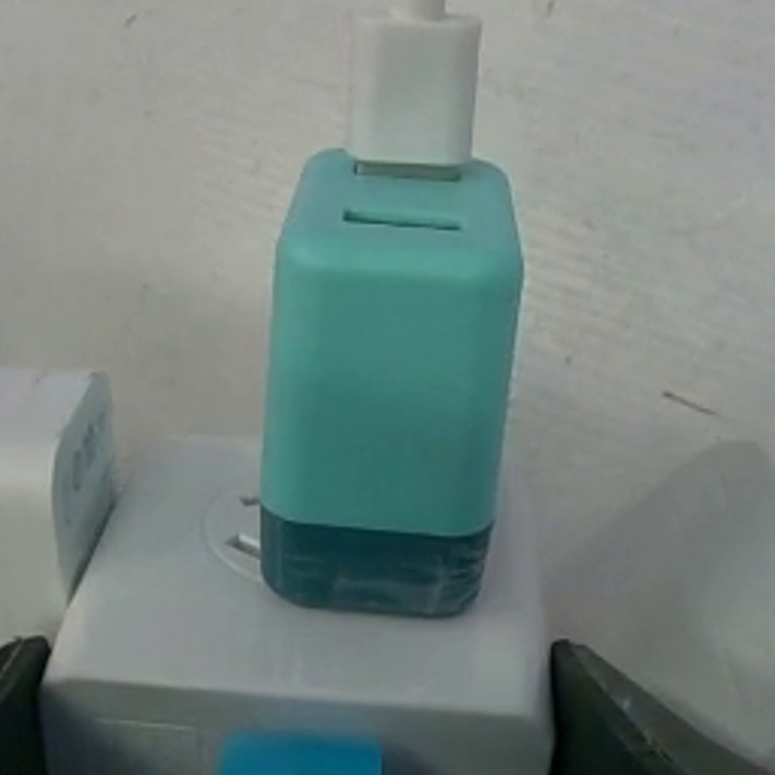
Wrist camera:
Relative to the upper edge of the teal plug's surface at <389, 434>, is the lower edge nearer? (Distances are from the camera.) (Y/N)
N
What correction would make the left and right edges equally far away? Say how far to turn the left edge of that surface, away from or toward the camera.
Turn it toward the camera by 2°
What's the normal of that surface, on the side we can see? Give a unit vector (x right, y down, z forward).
x=-0.03, y=0.40, z=-0.92
